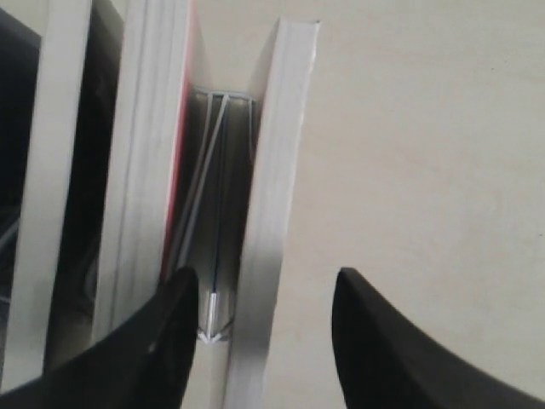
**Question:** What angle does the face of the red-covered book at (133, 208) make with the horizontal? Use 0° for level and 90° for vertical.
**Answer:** 2 degrees

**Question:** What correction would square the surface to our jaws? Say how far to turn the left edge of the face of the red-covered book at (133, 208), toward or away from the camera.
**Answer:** turn it away from the camera by 1 degree

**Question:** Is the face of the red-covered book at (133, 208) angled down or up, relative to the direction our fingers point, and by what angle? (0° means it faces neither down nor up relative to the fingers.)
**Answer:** up by 20 degrees

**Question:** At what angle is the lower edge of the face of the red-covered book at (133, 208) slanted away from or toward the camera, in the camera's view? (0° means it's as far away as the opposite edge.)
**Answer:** away by 3 degrees

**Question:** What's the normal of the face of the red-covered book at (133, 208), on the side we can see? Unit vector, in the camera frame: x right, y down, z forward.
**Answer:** x=0.05, y=0.05, z=-1.00

